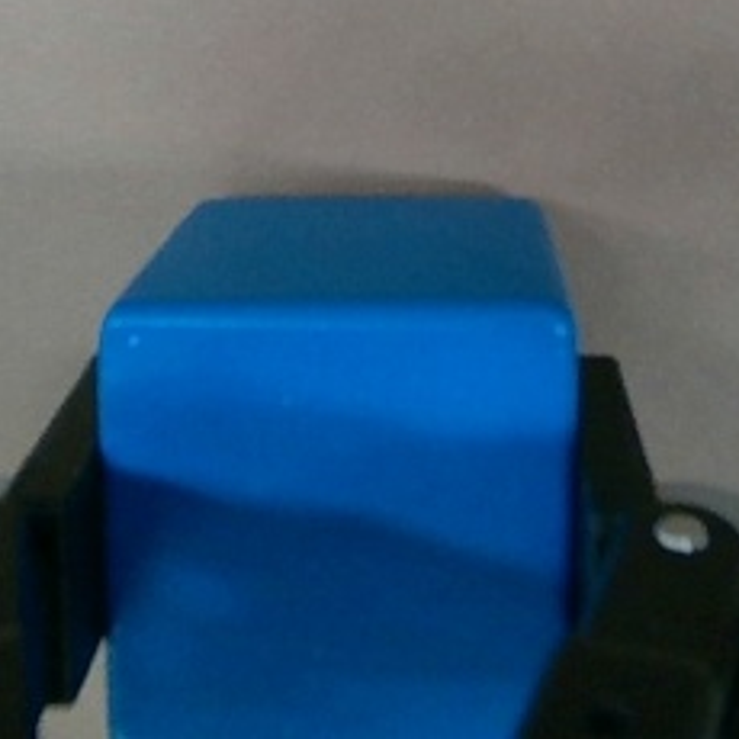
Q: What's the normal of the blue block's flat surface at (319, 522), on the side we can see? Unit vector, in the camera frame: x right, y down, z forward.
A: x=-0.01, y=0.30, z=-0.95
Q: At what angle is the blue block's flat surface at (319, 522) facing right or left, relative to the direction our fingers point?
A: 3 deg right
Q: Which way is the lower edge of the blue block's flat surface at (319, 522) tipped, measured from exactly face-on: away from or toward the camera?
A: away
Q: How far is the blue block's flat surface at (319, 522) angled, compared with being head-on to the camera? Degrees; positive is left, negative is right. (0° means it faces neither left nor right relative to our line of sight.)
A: 3
